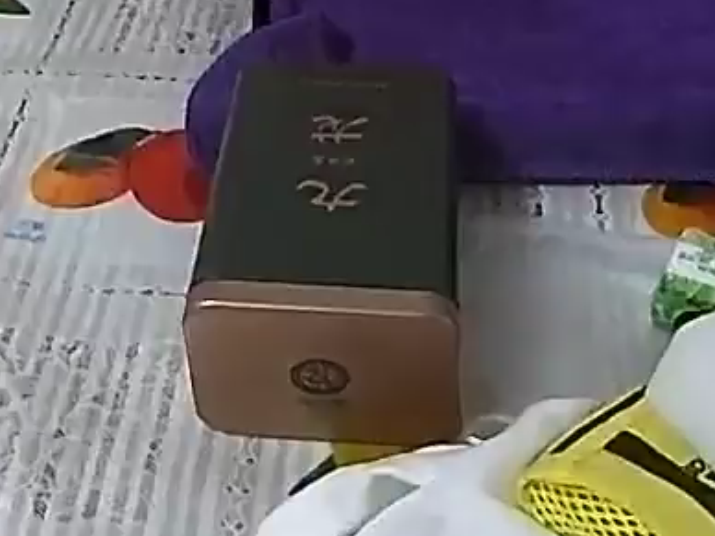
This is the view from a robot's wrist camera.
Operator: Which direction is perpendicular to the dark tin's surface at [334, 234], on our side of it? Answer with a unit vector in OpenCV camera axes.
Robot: x=0.01, y=-0.69, z=-0.72
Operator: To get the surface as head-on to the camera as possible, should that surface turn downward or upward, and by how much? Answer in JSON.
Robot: {"turn": "down", "degrees": 45}
